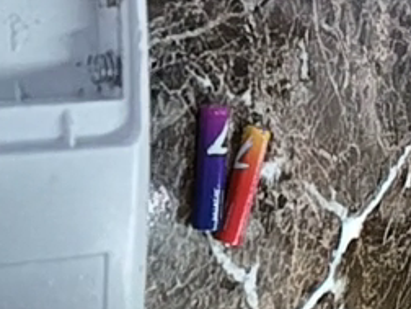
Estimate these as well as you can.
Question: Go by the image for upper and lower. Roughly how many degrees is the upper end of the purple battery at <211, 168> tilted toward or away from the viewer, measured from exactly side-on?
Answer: Toward by 4 degrees.

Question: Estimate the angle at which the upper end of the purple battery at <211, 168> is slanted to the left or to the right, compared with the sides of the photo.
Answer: Right by 4 degrees.

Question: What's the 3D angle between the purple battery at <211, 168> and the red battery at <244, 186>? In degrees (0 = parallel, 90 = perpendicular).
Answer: 14 degrees.

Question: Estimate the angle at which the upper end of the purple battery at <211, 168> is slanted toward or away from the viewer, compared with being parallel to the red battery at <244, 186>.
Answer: Toward by 10 degrees.

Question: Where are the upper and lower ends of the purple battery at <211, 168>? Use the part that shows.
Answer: <215, 105> and <205, 230>

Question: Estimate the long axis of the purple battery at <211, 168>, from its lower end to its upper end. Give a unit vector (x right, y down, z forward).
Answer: (0.06, -1.00, -0.05)

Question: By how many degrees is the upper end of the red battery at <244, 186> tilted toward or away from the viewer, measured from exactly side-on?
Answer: Away by 5 degrees.

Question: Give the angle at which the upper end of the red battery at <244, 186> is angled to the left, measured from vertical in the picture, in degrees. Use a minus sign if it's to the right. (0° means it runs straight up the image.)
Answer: -13

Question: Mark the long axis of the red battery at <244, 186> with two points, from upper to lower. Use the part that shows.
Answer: <256, 127> and <229, 244>

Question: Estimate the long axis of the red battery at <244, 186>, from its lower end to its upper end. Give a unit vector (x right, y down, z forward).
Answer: (0.22, -0.97, 0.12)

